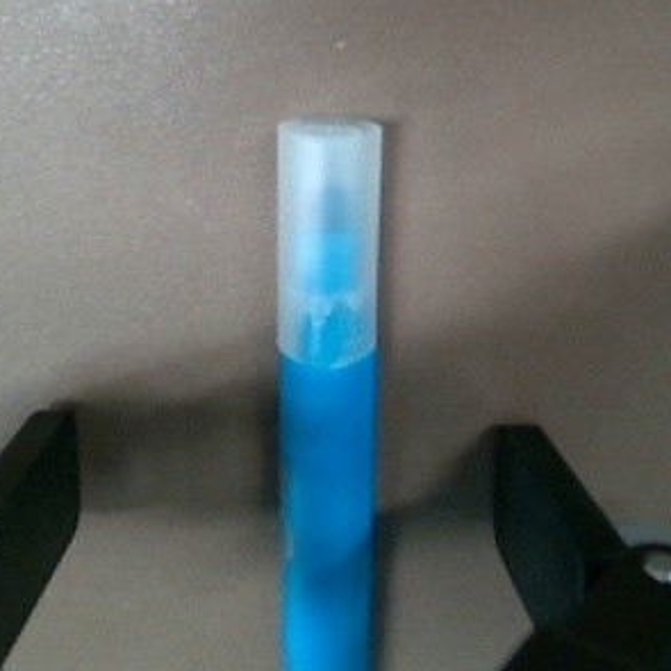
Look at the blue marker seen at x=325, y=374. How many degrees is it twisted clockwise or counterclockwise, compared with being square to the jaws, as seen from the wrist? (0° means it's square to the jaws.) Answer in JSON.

{"direction": "CW", "degrees": 1}

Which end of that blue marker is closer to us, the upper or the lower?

the upper end

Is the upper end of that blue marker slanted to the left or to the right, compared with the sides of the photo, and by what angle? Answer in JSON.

{"direction": "none", "degrees": 0}

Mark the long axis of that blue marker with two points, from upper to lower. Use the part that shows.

x=325, y=119 and x=324, y=670

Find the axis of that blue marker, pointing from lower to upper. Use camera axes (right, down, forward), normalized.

(0.00, -0.93, -0.37)

